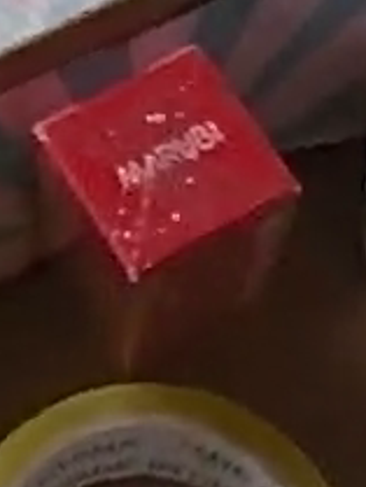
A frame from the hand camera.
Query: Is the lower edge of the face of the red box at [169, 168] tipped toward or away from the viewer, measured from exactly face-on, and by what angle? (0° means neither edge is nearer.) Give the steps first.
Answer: Normal (right, down, forward): [0.07, -0.40, -0.91]
Result: toward the viewer by 26 degrees
